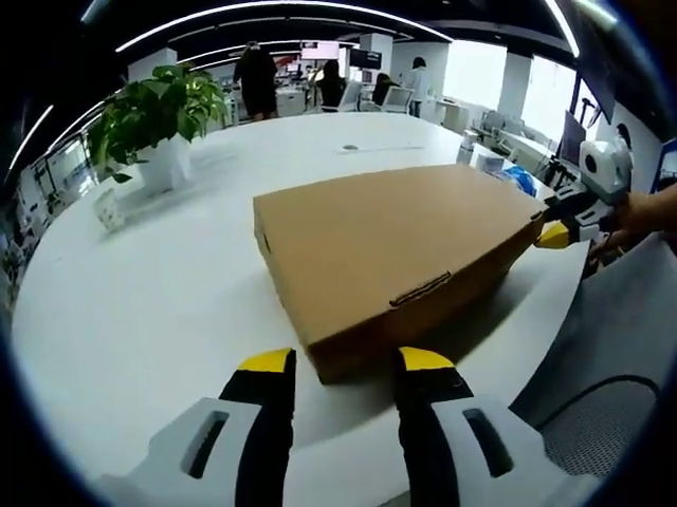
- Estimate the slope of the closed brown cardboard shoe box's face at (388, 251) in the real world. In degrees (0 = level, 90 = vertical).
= 3 deg.
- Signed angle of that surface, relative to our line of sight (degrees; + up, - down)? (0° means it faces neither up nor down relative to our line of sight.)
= 48
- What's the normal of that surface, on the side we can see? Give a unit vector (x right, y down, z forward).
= x=-0.01, y=-0.73, z=-0.69
